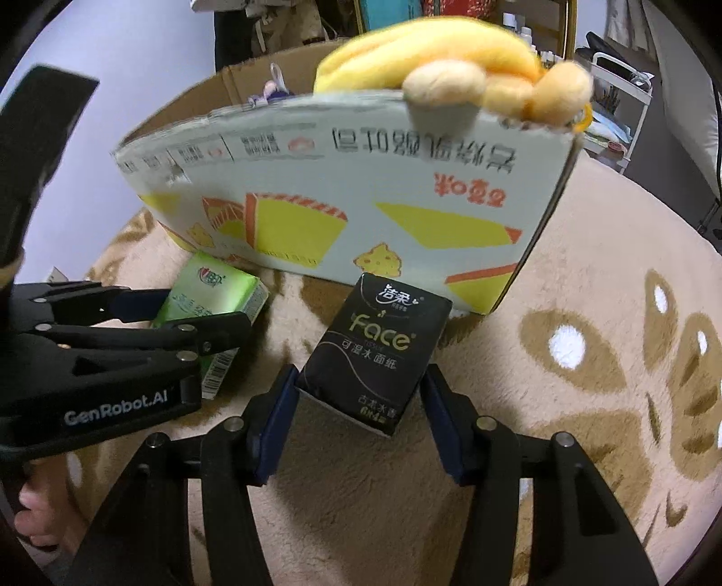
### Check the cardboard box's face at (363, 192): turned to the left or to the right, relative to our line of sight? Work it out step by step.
Normal (right, down, forward): (-0.28, 0.85, -0.44)
Result: Left

